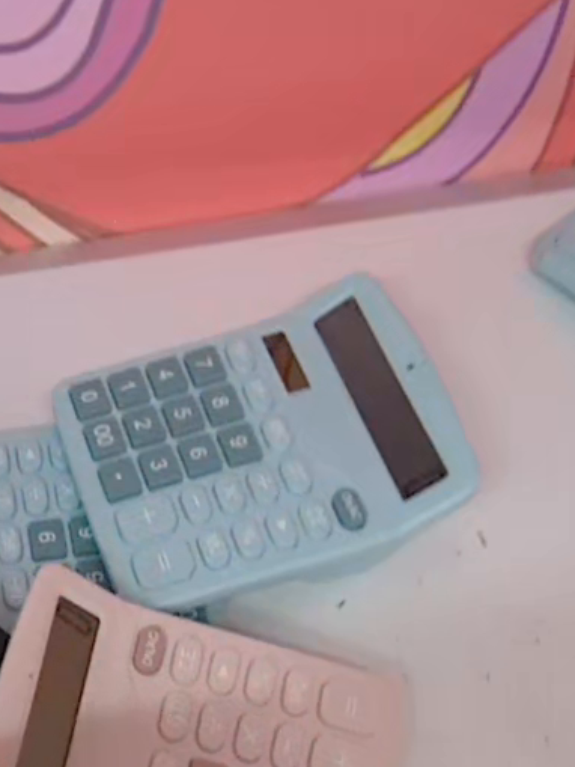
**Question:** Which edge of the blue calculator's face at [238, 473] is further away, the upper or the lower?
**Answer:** upper

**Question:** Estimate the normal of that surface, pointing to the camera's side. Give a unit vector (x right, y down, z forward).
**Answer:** [0.09, -0.73, -0.68]

